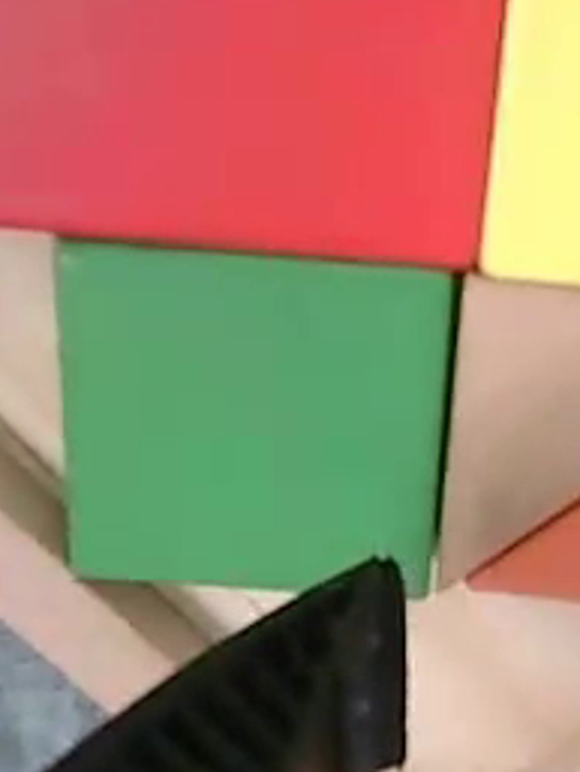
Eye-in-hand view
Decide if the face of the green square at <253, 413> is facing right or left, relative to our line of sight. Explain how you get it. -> Normal (right, down, forward): [-0.11, 0.40, -0.91]
Result: left
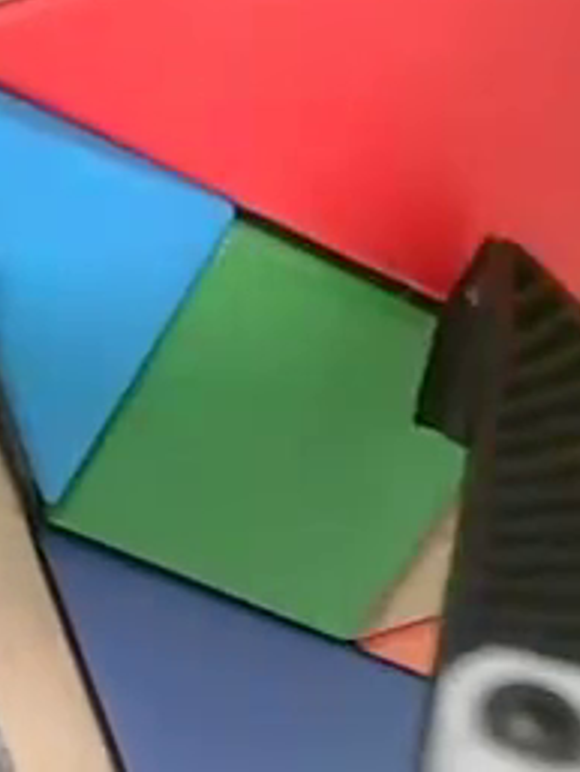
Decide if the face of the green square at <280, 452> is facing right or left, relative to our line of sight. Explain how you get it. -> Normal (right, down, forward): [0.26, 0.53, -0.81]
Result: right
